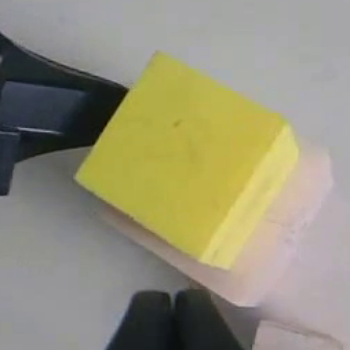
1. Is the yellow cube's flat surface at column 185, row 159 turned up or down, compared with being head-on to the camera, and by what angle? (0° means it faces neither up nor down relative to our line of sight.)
14 degrees up.
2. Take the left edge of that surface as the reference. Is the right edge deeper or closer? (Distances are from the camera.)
Closer.
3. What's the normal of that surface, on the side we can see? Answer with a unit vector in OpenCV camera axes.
(-0.28, -0.21, -0.94)
